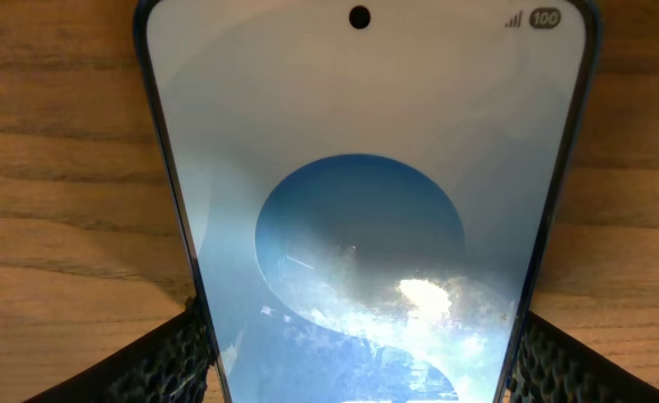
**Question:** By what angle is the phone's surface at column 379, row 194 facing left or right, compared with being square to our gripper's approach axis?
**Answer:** 2 degrees left.

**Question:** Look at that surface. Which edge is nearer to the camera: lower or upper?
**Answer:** Upper.

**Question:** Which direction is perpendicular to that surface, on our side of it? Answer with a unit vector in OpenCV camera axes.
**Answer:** [-0.12, 0.40, -0.91]

